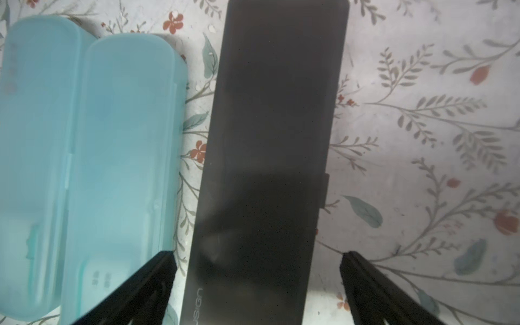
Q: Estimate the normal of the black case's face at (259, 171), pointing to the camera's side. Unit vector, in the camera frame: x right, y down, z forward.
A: (-0.12, -0.01, -0.99)
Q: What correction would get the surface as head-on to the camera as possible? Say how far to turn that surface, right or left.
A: turn it 7° right
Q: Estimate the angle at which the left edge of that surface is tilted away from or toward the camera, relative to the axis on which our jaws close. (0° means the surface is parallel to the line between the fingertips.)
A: 8° away from the camera
